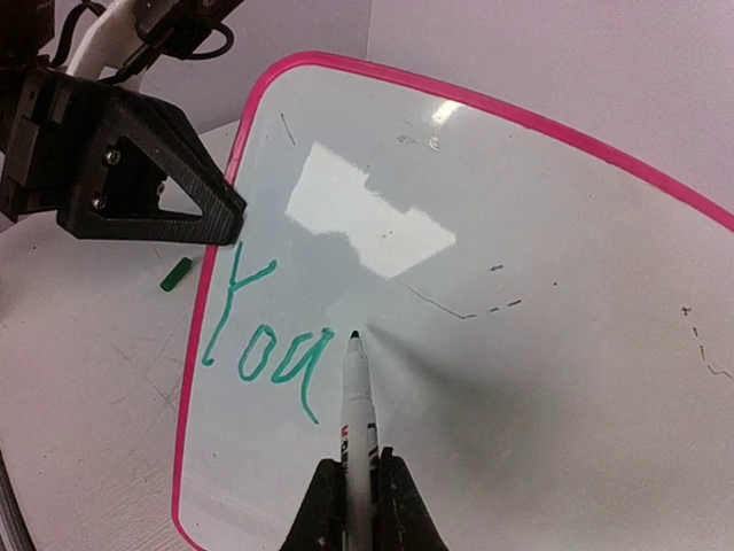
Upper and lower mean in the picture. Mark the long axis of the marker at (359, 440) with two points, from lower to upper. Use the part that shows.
(363, 550) and (355, 331)
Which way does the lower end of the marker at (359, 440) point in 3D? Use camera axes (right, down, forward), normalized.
[0.04, 0.36, -0.93]
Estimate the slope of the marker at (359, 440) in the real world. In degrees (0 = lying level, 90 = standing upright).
29°
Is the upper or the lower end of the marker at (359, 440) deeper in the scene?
Upper
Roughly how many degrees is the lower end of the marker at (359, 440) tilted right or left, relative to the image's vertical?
Right by 2°
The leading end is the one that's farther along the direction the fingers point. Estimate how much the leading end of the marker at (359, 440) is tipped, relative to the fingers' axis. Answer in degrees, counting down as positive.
5
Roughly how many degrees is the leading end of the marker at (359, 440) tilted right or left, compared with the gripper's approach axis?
Left by 1°
